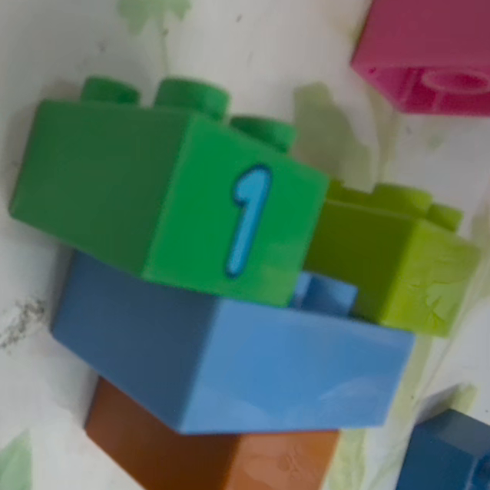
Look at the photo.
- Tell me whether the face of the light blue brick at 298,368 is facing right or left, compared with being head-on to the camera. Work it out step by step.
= Normal (right, down, forward): (0.79, 0.25, -0.57)
Result: right
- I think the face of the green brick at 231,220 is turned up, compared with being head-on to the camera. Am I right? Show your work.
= Normal (right, down, forward): (0.76, 0.25, -0.60)
Result: no
